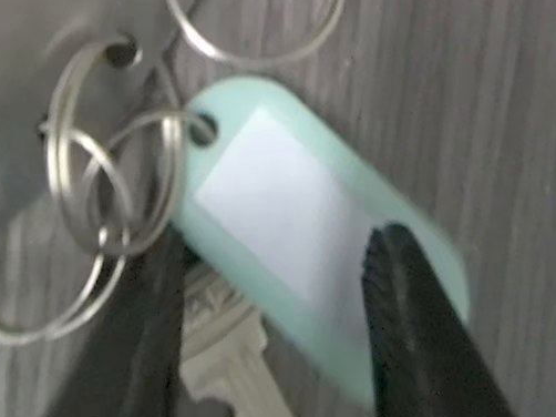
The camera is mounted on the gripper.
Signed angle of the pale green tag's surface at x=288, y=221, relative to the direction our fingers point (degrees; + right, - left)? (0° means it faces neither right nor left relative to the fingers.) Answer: 18
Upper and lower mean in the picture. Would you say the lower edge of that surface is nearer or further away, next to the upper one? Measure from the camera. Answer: further away
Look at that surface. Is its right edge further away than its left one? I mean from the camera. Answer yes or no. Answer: yes
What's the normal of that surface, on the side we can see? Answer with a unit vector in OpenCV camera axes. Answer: [0.28, 0.37, -0.88]
